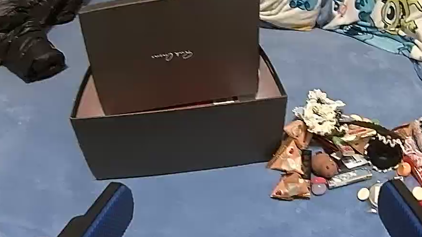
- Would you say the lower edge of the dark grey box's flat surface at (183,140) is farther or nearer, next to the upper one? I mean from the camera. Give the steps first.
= Normal (right, down, forward): (0.12, 0.62, -0.78)
Result: farther
